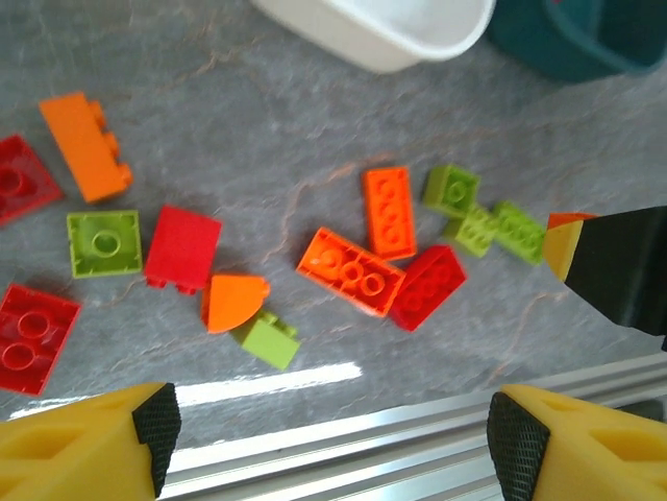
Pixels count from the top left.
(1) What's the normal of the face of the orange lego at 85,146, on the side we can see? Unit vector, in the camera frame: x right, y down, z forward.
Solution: x=0.41, y=0.06, z=-0.91
